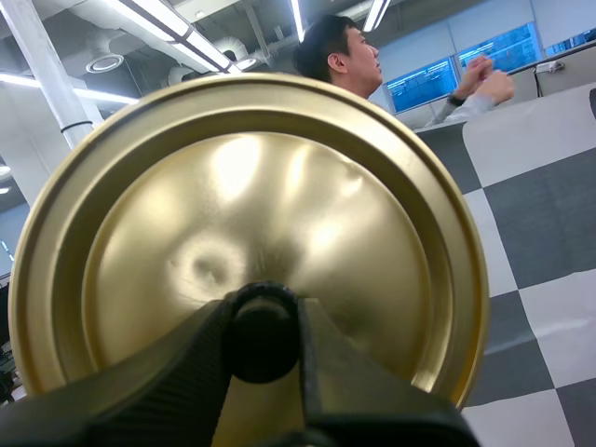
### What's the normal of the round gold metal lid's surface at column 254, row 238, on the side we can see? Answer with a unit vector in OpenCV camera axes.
x=0.05, y=-0.03, z=-1.00

